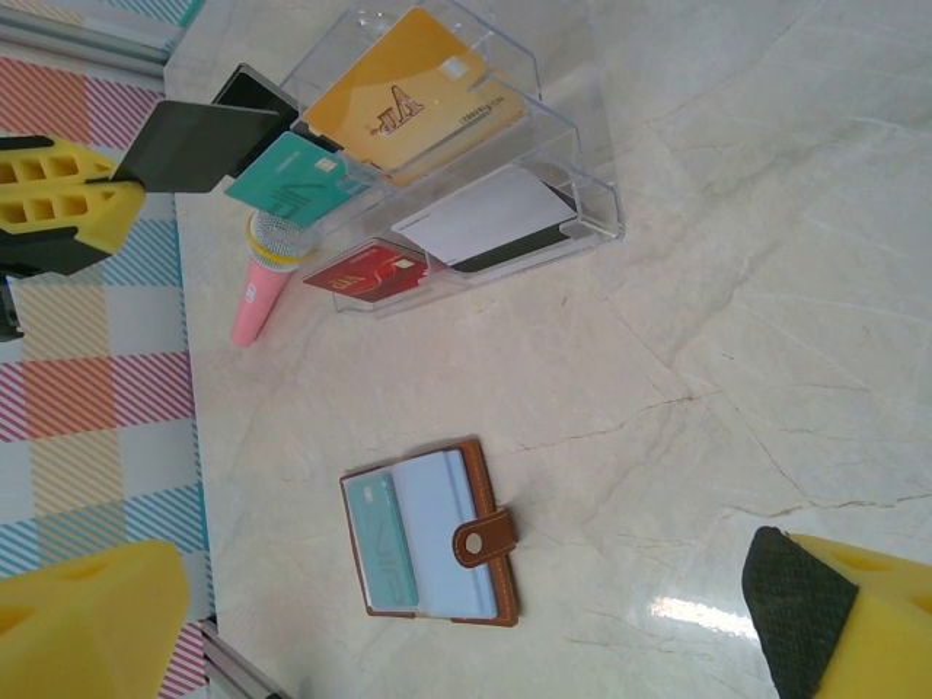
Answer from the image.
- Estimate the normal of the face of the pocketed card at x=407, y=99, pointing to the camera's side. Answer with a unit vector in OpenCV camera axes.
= [-0.18, 0.93, -0.34]
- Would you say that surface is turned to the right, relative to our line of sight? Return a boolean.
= false
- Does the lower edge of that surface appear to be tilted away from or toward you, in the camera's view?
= away from me
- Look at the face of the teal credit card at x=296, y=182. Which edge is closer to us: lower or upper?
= the upper edge
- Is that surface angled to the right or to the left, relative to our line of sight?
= to the left
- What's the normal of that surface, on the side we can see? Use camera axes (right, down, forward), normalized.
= [-0.10, 0.95, -0.30]
